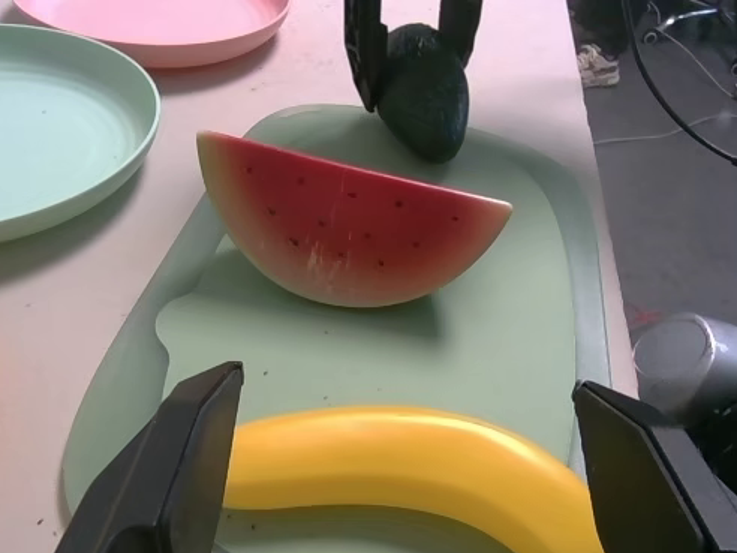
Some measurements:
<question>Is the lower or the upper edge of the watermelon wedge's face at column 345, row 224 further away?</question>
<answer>Lower</answer>
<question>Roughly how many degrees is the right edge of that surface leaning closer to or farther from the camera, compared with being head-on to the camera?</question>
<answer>7 degrees closer</answer>
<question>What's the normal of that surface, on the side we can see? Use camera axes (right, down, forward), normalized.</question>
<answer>(-0.07, 0.45, -0.89)</answer>
